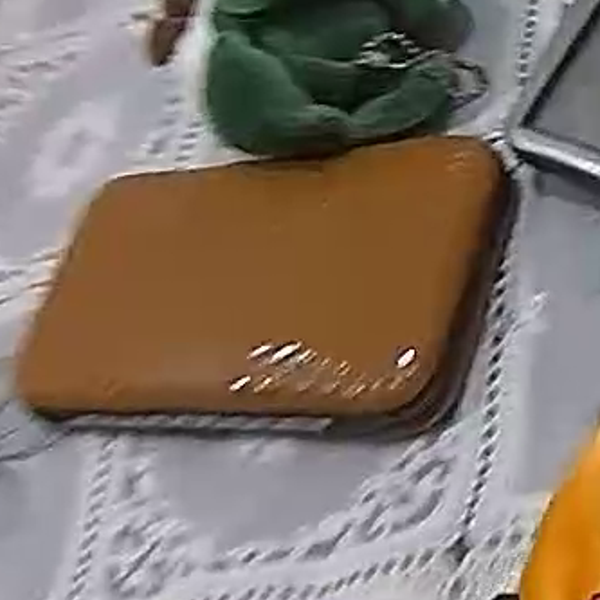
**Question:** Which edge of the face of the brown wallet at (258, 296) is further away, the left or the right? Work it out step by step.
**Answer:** Normal (right, down, forward): (-0.56, -0.52, -0.65)
Result: left

